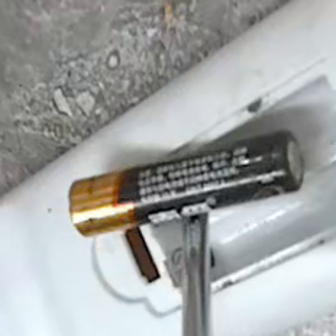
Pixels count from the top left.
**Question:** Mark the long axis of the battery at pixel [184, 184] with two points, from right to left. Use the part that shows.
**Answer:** [300, 158] and [67, 211]

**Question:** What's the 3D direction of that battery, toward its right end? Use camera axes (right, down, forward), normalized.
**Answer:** [0.82, -0.19, -0.54]

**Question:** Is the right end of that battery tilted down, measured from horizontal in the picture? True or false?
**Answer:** false

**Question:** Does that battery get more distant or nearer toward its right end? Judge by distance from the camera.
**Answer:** nearer

